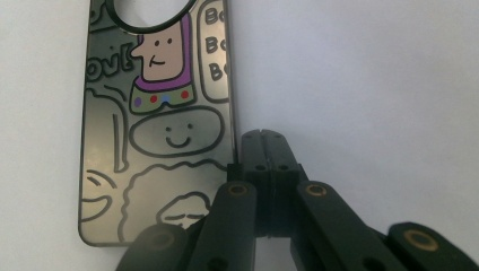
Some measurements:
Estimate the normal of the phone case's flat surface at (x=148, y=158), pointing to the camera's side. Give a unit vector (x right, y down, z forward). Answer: [-0.19, -0.13, -0.97]
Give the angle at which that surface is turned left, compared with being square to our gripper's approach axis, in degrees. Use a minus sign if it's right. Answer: 13
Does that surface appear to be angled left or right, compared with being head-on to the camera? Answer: left
